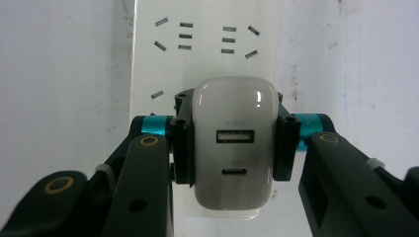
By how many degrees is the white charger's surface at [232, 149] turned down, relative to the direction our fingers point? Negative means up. -7
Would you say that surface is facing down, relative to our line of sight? yes
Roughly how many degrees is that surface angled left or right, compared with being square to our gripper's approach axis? left by 2°
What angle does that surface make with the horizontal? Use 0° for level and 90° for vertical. 5°
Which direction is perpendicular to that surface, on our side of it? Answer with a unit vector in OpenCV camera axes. x=-0.03, y=0.19, z=-0.98
